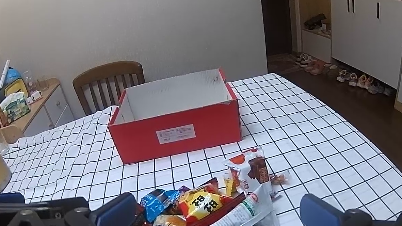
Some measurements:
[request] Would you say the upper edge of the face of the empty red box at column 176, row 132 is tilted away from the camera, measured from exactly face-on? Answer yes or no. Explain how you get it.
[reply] Normal (right, down, forward): [0.10, 0.51, -0.85]
Result: no
